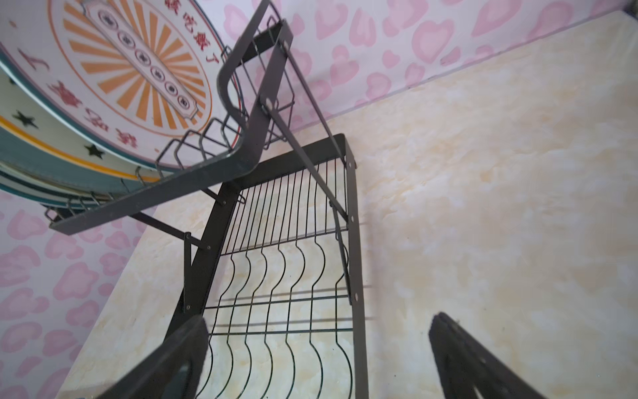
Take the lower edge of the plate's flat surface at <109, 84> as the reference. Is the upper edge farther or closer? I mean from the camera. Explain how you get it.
Normal (right, down, forward): (0.86, -0.30, -0.42)
Result: farther
